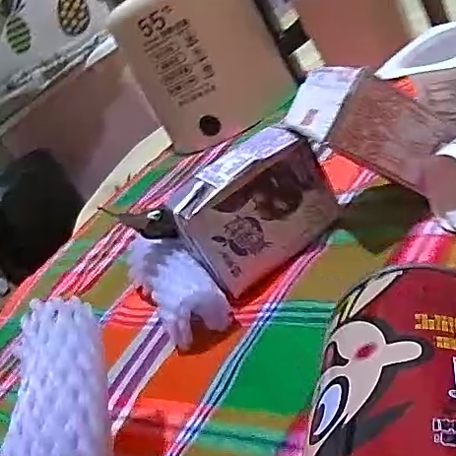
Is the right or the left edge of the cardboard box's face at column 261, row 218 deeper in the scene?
The right edge.
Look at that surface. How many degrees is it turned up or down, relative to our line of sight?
Down by 11 degrees.
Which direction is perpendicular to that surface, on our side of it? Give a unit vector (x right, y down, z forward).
x=0.36, y=0.19, z=-0.91
